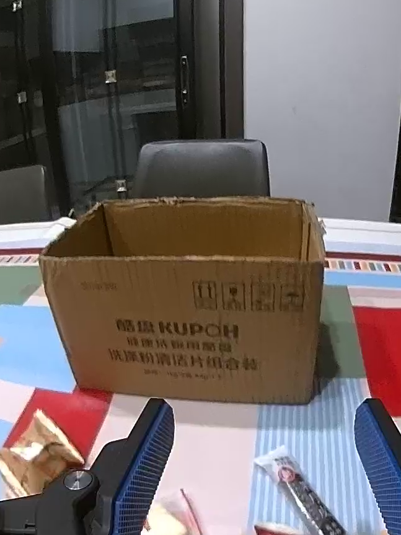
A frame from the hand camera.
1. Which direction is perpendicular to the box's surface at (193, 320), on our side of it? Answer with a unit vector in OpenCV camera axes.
[-0.19, 0.47, -0.86]
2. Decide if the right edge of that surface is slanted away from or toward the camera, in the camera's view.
toward
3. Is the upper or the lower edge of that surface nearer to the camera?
upper
